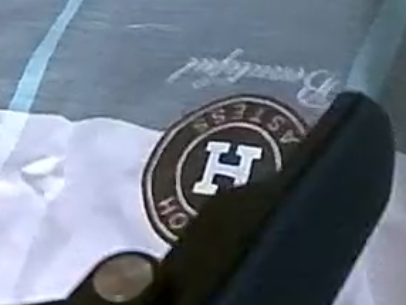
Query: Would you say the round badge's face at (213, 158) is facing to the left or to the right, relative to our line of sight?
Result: Left
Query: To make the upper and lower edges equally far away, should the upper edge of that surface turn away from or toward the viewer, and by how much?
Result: Turn it toward the viewer by 37°
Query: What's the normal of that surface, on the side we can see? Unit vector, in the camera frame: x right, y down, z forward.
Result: x=-0.36, y=-0.57, z=-0.74
